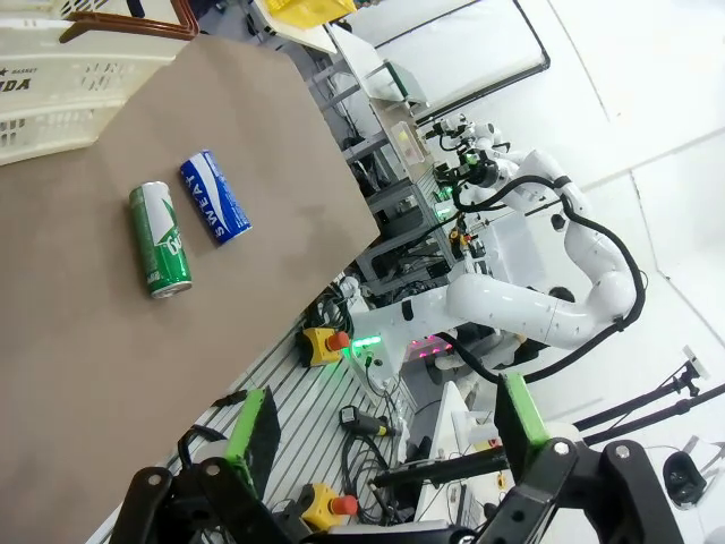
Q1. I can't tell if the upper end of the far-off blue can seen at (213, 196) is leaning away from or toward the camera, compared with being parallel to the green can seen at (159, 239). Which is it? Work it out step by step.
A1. Ends: upper (192, 156); lower (235, 237)
Axis, lower to upper (right, down, forward): (-0.46, -0.86, -0.21)
Other ends: upper (147, 182); lower (173, 294)
Other axis, lower to upper: (-0.33, -0.94, 0.08)
Result: Toward the camera

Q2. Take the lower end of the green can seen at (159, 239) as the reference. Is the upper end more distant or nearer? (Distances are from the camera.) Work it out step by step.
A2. Ends: upper (147, 182); lower (173, 294)
Axis, lower to upper (right, down, forward): (-0.33, -0.94, 0.08)
Result: More distant

